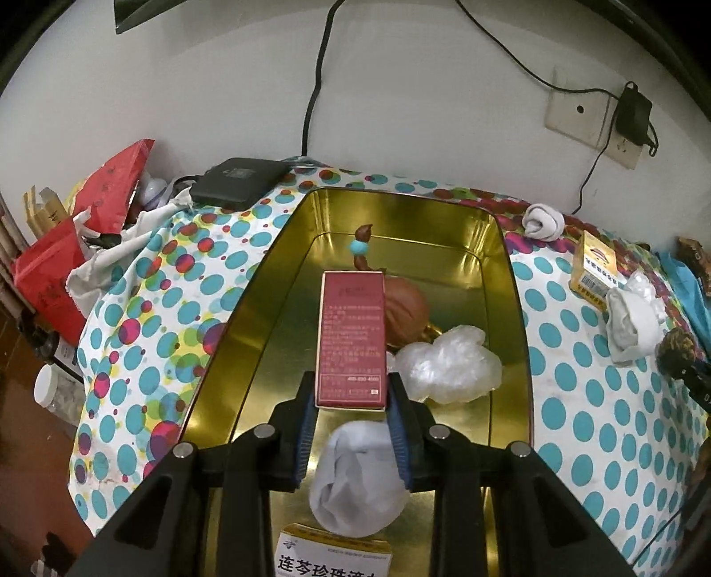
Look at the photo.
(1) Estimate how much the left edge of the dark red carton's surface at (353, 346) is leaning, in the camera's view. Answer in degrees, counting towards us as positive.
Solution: 0
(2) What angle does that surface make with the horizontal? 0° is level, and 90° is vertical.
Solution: 10 degrees
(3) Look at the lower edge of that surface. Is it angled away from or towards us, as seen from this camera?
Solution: towards
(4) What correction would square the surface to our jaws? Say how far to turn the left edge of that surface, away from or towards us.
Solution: turn it 1 degree towards us
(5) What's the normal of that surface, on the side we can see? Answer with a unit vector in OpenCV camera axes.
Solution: x=0.01, y=-0.50, z=-0.87
